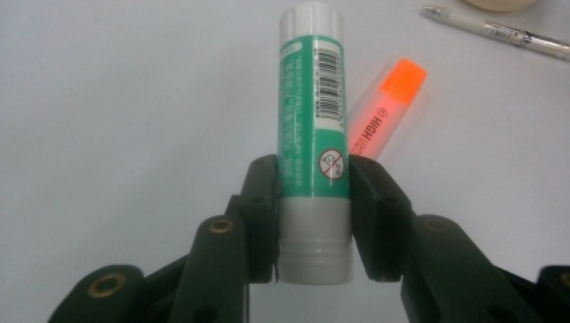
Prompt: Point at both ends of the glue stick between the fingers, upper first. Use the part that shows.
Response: (311, 2) and (316, 284)

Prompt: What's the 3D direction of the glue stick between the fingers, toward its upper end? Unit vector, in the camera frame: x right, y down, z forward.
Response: x=-0.01, y=-1.00, z=0.07

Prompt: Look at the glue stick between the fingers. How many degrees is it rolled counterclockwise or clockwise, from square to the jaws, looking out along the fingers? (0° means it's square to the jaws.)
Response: 1 degree CCW

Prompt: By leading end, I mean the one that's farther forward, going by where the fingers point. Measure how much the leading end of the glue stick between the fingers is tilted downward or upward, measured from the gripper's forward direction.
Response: 68 degrees up

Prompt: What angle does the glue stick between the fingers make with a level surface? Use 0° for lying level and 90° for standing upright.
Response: 17 degrees

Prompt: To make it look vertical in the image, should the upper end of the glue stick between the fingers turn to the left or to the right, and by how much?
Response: turn it 1 degree right

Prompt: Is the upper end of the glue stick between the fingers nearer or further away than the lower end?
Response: further away

